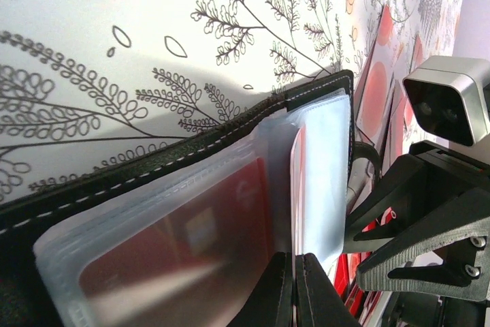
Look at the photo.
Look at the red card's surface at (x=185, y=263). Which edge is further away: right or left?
the right edge
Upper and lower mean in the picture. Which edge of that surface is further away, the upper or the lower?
the lower edge
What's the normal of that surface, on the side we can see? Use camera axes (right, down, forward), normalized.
[0.77, 0.16, -0.62]
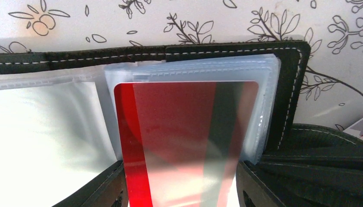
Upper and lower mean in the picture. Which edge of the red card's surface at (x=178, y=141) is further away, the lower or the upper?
the lower edge
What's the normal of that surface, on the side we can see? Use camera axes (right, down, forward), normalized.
[0.10, 0.46, -0.88]
